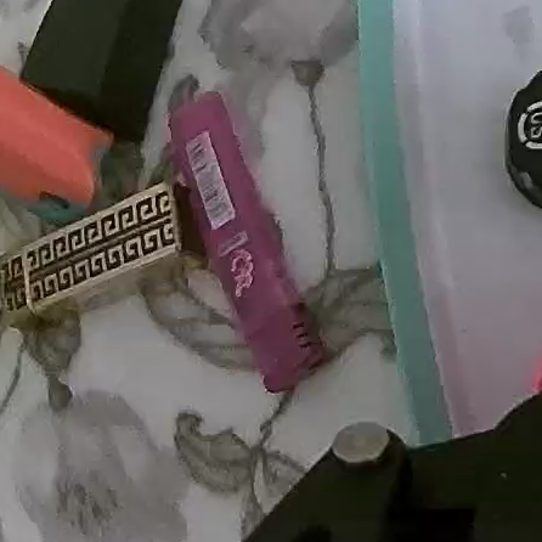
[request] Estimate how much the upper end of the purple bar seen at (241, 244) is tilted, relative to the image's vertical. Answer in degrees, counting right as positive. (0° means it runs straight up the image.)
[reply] -21
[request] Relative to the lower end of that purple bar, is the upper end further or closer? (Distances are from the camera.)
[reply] Further
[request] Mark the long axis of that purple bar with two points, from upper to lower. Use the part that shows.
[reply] (192, 96) and (304, 385)
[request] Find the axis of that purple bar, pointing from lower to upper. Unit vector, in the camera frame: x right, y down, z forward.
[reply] [-0.37, -0.87, 0.33]
